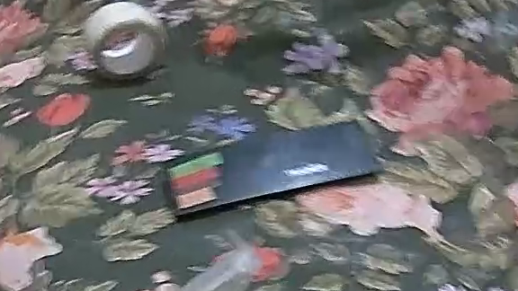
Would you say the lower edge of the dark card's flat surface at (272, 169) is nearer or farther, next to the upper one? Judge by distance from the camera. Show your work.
Normal (right, down, forward): x=0.01, y=-0.63, z=-0.78
Result: Nearer

